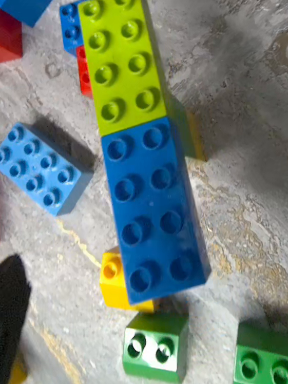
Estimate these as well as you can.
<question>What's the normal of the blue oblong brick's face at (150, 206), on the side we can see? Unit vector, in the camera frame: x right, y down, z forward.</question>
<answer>x=-0.29, y=0.02, z=-0.96</answer>
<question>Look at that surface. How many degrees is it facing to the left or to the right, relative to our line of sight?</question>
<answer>left by 16 deg</answer>
